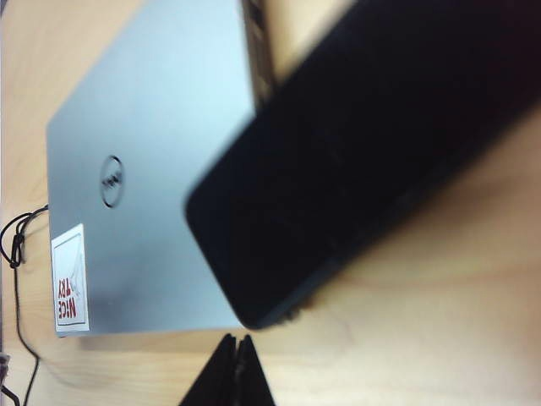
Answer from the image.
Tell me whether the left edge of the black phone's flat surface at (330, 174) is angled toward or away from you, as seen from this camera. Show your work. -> Normal (right, down, forward): (-0.58, -0.11, -0.81)
Result: Away.
